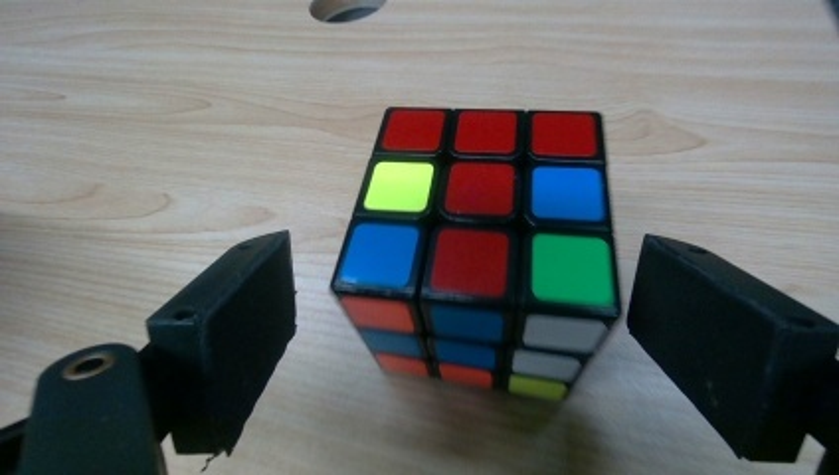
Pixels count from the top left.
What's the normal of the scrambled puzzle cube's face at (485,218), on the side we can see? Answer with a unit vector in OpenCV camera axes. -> [-0.14, -0.54, -0.83]
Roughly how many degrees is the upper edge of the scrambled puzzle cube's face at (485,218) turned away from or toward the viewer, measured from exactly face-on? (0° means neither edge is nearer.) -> 35° away.
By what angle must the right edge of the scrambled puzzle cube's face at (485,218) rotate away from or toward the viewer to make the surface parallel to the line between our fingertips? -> Turn it 9° away from the viewer.
